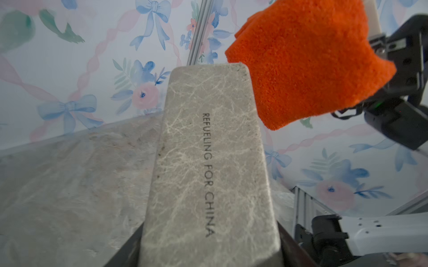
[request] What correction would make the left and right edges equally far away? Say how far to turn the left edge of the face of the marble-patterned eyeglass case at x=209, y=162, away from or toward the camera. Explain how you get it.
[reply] Normal (right, down, forward): x=-0.05, y=-0.52, z=-0.85
Result: Turn it 5° toward the camera
